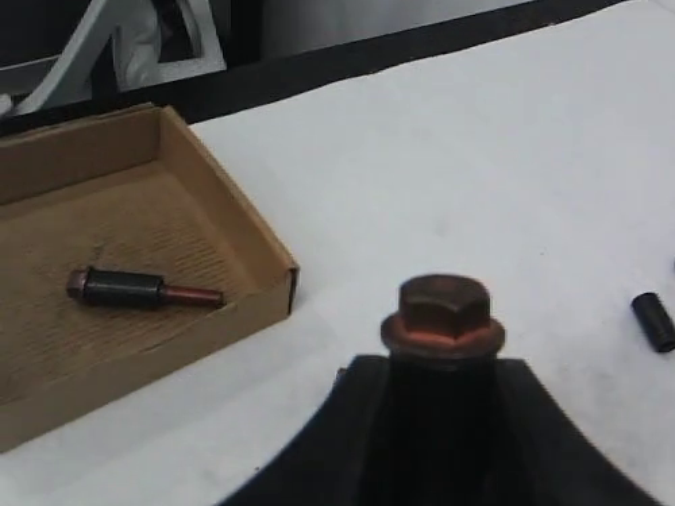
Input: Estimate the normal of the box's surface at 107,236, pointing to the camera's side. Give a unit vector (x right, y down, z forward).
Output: (0.07, -0.66, -0.75)
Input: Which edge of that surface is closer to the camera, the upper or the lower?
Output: Lower.
